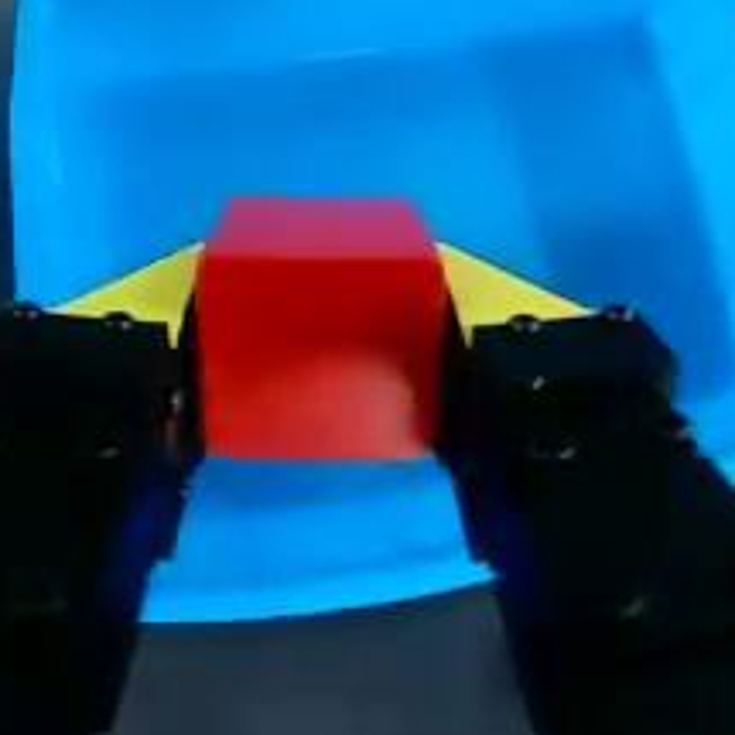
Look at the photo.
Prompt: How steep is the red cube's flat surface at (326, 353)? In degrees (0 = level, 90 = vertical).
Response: 22°

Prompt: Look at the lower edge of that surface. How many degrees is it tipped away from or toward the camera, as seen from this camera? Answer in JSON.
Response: {"direction": "away", "degrees": 20}

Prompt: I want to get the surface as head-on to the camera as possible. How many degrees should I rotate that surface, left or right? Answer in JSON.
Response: {"turn": "left", "degrees": 3}

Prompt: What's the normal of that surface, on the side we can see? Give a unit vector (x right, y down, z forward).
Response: [0.11, 0.37, -0.92]

